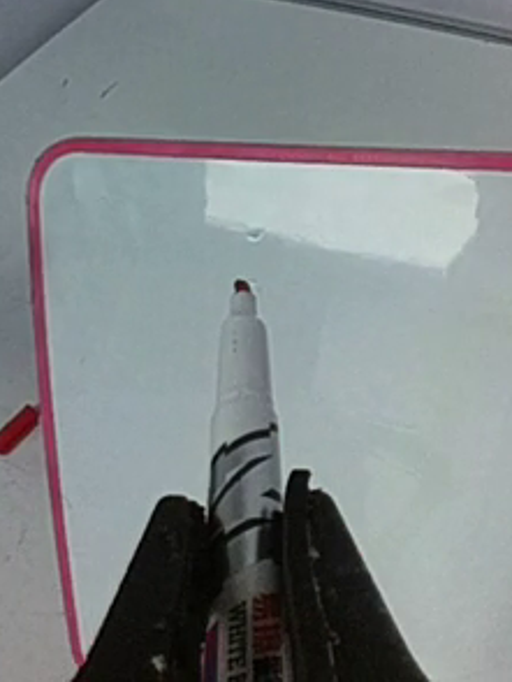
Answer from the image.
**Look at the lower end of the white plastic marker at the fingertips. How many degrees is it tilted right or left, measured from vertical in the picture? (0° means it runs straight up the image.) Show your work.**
Ends: lower <244, 681>; upper <249, 281>
Result: 1° left

